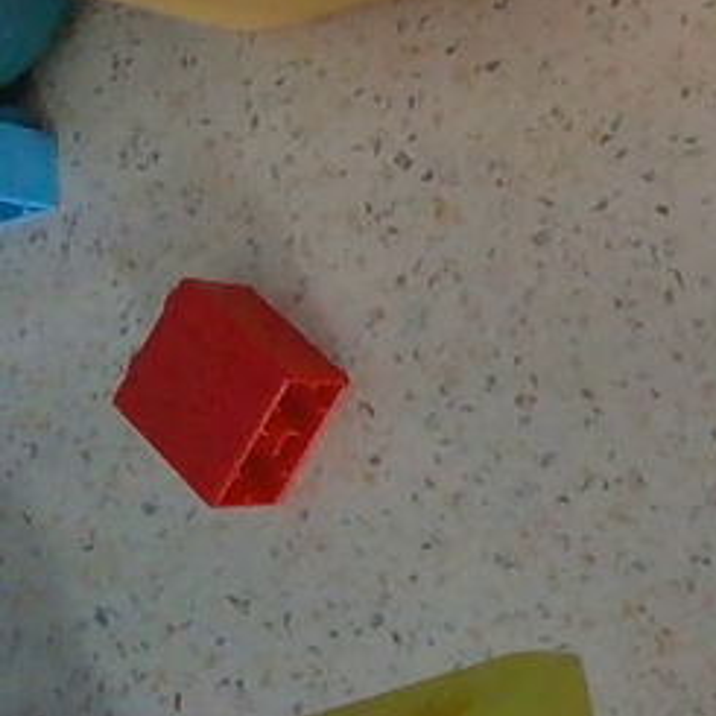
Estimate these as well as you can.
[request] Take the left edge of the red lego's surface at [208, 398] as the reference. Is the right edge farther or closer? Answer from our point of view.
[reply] closer
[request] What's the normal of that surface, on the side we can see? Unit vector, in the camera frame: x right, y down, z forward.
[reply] [-0.71, -0.08, -0.70]
